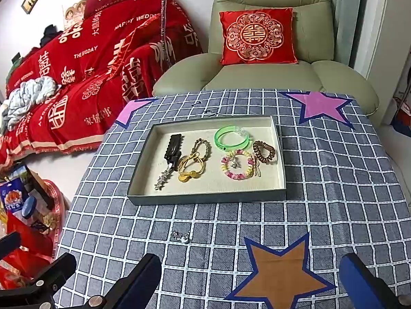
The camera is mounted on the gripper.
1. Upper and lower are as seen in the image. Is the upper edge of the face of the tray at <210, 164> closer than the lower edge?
no
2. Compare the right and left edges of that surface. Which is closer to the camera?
right
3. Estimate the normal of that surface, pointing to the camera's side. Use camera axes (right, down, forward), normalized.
(-0.17, -0.69, -0.70)
